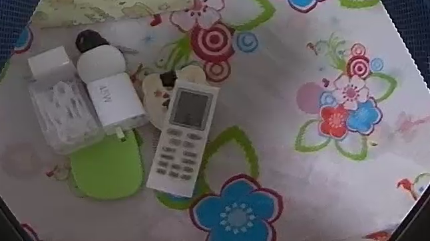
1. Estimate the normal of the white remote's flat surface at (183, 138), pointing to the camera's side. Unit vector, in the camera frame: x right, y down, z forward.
[-0.01, -0.06, -1.00]
